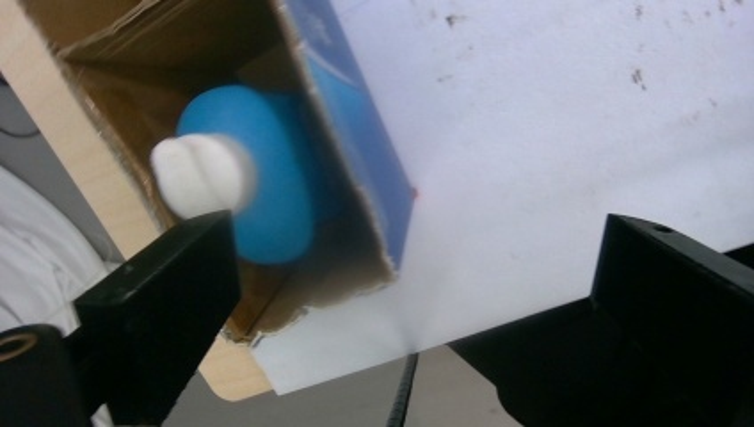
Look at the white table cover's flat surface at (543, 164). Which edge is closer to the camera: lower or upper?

Upper.

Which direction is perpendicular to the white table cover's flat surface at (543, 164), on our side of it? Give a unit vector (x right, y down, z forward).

[-0.11, 0.29, -0.95]

